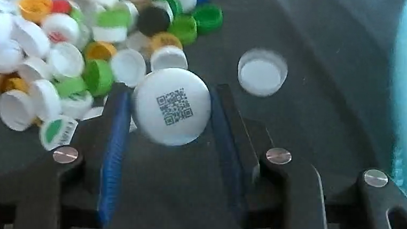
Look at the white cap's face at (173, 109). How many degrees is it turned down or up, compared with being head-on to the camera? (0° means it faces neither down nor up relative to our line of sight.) Down by 3°.
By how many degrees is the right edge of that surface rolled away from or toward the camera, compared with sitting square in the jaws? Toward the camera by 1°.
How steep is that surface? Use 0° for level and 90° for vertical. 34°.
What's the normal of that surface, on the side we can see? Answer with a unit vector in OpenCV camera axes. (0.10, 0.07, -0.99)
